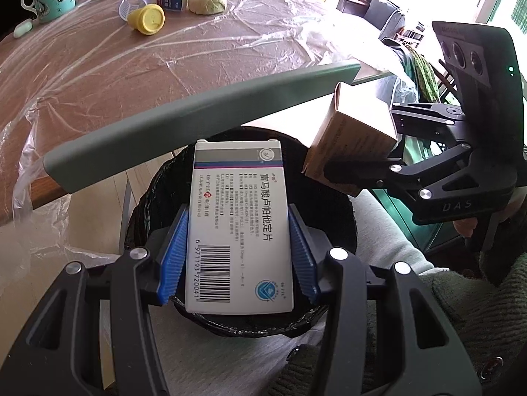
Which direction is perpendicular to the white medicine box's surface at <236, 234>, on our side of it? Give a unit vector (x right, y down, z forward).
x=0.08, y=-0.36, z=-0.93
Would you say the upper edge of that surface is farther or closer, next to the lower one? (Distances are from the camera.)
Farther.
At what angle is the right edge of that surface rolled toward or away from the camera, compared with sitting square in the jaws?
Toward by 2°.
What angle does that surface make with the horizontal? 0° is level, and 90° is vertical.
9°.
